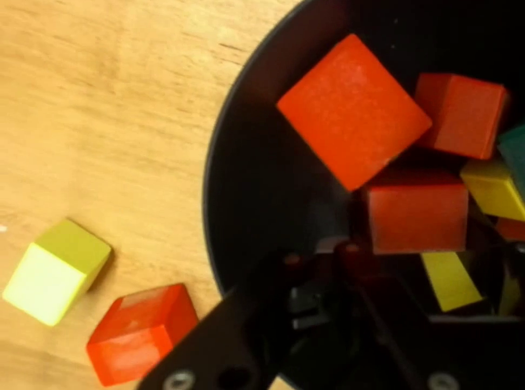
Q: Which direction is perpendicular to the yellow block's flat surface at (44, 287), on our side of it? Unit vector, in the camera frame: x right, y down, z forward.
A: x=-0.21, y=0.22, z=-0.95
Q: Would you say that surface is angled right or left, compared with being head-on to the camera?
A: Left.
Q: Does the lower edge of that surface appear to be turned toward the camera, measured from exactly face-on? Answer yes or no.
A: No.
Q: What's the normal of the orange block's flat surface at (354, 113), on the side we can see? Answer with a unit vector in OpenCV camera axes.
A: x=-0.30, y=0.07, z=-0.95
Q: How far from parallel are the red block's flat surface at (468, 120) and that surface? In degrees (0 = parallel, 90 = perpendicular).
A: 9°.
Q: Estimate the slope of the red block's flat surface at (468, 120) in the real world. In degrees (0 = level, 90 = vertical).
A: 5°.
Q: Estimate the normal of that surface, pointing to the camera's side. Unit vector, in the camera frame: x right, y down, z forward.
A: x=-0.31, y=0.23, z=-0.92
